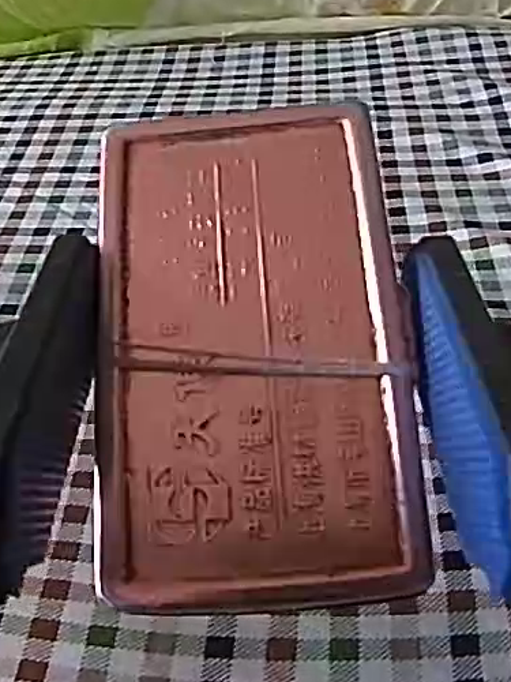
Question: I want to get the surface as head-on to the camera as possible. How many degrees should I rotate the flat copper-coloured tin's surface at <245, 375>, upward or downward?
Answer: turn it down by 17 degrees

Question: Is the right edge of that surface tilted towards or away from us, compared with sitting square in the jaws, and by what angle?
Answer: towards by 4 degrees

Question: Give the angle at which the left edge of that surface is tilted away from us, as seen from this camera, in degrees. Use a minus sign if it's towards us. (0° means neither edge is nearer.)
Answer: 5

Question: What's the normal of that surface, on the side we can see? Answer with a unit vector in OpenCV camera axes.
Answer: x=-0.07, y=-0.33, z=-0.94

